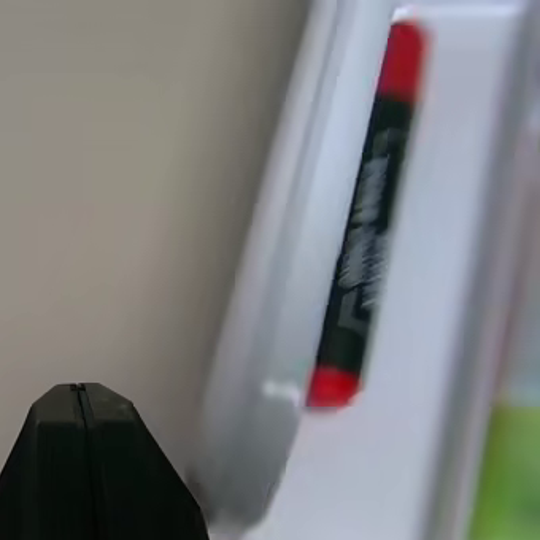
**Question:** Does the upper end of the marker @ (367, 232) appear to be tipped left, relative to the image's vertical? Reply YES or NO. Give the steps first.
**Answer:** Ends: upper (414, 22); lower (328, 411)
Result: NO

